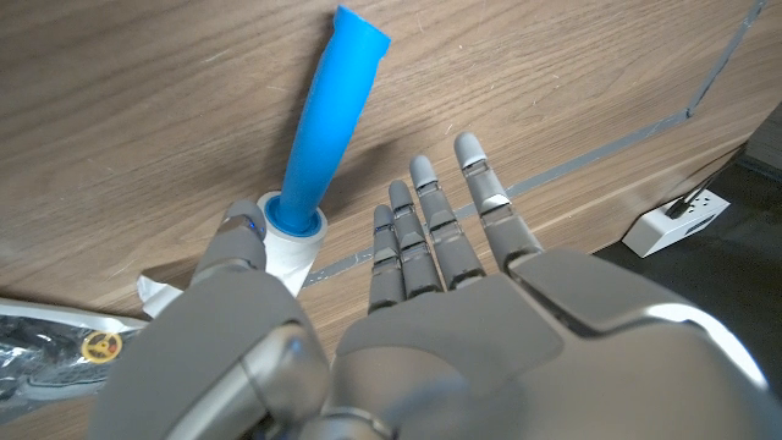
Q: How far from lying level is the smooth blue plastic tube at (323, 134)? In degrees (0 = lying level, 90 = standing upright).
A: 1°
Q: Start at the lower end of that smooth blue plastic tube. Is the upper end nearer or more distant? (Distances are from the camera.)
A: Nearer
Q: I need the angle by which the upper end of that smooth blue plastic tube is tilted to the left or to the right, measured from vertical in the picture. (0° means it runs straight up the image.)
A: 20° right
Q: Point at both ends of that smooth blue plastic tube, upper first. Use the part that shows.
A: (364, 20) and (287, 232)
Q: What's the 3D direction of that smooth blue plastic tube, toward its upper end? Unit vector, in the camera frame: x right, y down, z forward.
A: [0.47, -0.75, -0.47]
